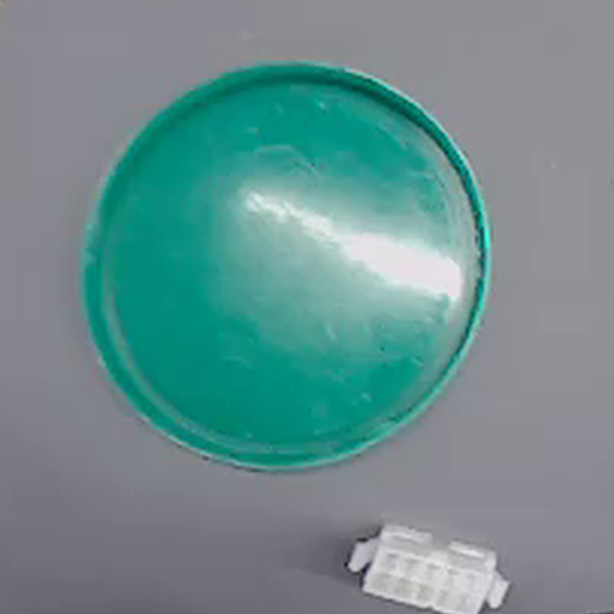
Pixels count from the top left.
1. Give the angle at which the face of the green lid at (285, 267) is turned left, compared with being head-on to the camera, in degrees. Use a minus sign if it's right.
11
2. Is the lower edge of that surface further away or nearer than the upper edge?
Nearer
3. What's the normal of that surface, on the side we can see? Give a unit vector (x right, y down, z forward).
(-0.16, -0.13, -0.98)
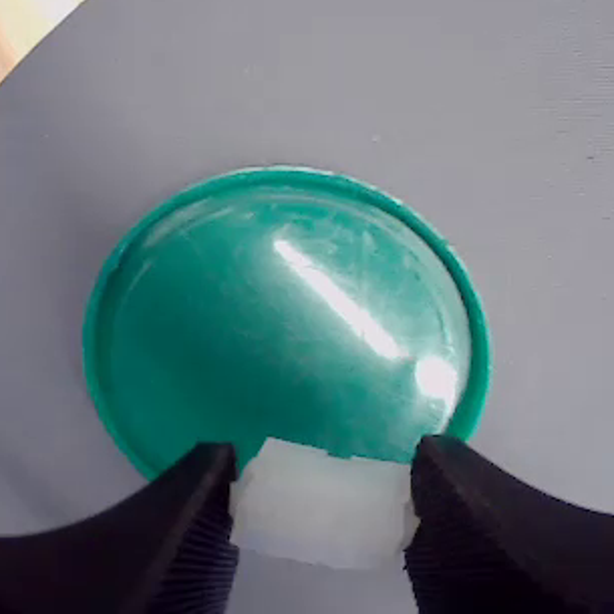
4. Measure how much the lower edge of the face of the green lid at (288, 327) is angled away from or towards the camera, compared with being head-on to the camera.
8 degrees away from the camera
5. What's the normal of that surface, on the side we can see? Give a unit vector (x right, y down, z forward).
(0.01, 0.09, -1.00)
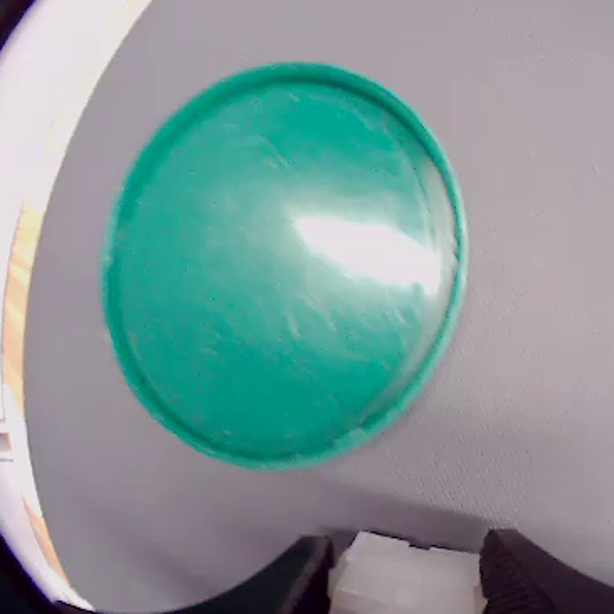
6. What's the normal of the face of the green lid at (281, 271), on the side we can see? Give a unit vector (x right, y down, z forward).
(-0.31, -0.06, -0.95)
